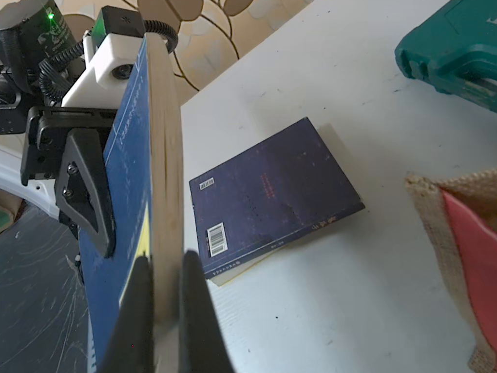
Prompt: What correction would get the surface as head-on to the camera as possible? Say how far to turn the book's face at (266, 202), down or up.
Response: turn it 33° down

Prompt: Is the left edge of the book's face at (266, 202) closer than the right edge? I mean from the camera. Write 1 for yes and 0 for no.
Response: 0

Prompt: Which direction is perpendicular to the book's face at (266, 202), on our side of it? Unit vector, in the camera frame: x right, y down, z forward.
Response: (-0.44, -0.52, -0.73)

